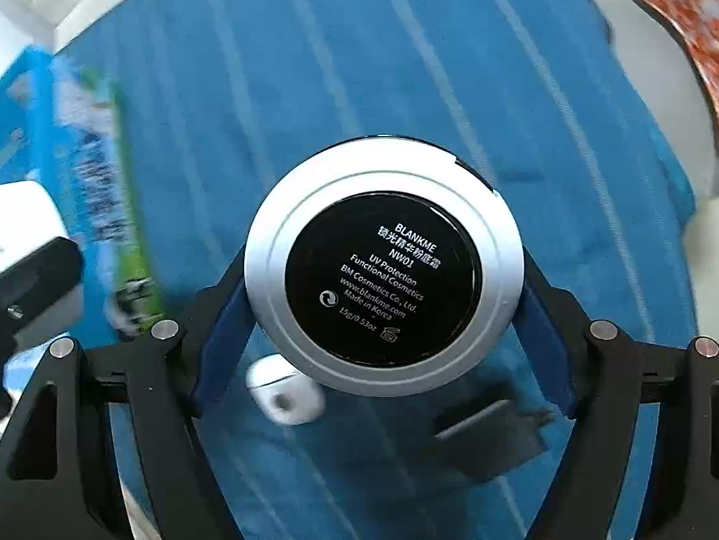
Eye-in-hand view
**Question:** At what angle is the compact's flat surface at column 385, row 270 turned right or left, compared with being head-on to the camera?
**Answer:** left by 1°

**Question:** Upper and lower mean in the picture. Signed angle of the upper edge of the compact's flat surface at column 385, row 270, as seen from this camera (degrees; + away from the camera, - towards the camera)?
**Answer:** -19

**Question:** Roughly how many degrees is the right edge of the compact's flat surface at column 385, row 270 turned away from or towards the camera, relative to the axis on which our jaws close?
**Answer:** towards the camera by 1°

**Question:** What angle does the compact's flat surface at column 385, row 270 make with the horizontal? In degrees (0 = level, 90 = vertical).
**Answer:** 12°

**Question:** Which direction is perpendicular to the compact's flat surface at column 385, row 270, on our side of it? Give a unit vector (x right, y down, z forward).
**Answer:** (-0.09, 0.32, -0.94)

